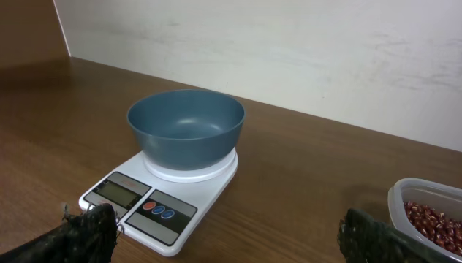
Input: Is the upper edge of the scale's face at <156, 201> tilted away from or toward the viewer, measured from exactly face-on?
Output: away
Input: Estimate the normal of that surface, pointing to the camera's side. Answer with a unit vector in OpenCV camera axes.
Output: x=0.02, y=-0.82, z=-0.57
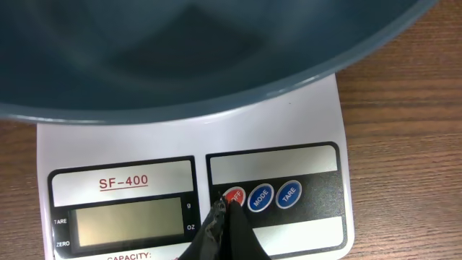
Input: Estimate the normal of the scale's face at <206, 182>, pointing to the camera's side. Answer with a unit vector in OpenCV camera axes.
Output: x=0.08, y=-0.04, z=-1.00
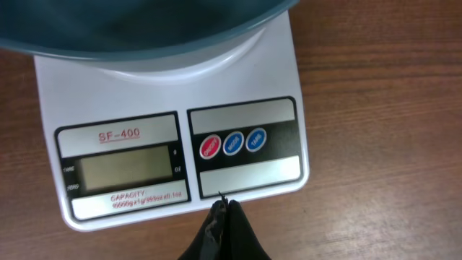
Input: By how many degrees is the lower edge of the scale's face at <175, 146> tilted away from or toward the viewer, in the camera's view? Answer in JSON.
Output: {"direction": "away", "degrees": 7}
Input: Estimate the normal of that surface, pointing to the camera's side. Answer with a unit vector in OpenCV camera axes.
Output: x=0.14, y=0.05, z=-0.99
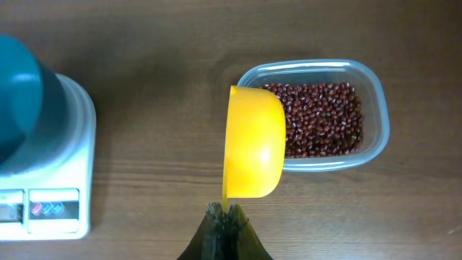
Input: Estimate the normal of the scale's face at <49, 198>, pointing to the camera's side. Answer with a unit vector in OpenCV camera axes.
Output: x=-0.04, y=-0.12, z=-0.99
